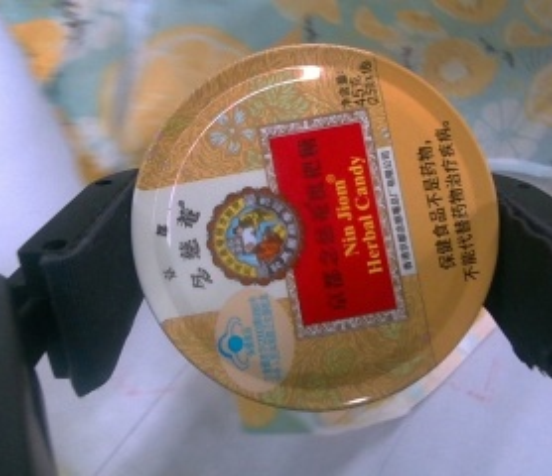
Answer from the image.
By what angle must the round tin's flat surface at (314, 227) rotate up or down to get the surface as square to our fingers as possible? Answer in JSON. {"turn": "down", "degrees": 20}
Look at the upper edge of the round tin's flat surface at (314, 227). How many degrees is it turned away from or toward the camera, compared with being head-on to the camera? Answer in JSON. {"direction": "away", "degrees": 4}
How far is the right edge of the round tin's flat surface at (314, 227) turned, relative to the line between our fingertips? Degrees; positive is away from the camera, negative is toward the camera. -1
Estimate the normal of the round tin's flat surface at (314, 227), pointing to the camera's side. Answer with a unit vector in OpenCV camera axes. x=-0.02, y=-0.05, z=-1.00
